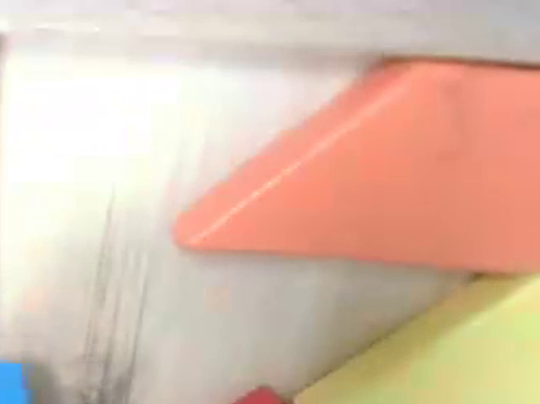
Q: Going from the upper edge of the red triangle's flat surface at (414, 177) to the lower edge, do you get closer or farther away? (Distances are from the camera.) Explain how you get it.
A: Normal (right, down, forward): [0.23, 0.36, -0.90]
Result: farther away
